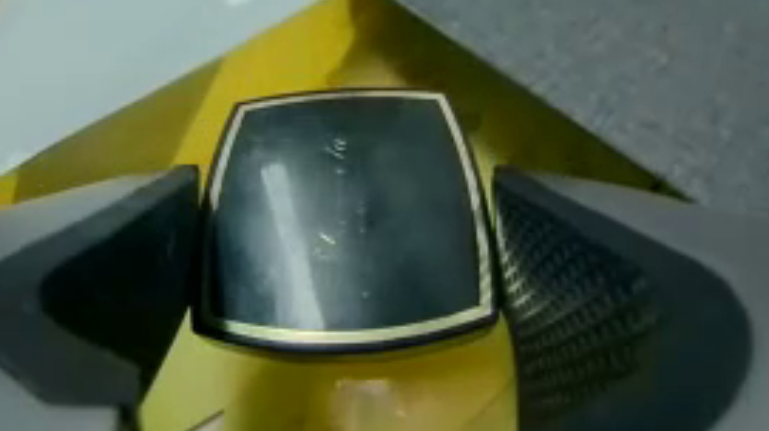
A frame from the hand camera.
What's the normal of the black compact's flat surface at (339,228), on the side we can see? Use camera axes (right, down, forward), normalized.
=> x=0.05, y=-0.16, z=-0.99
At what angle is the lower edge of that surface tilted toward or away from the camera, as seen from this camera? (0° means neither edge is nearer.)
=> 8° toward the camera
